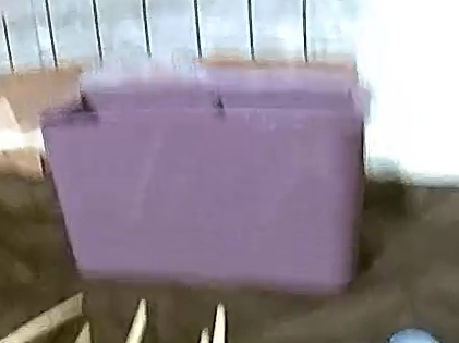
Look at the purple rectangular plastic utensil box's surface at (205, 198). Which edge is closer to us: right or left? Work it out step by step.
Normal (right, down, forward): (-0.22, 0.38, -0.90)
Result: Right
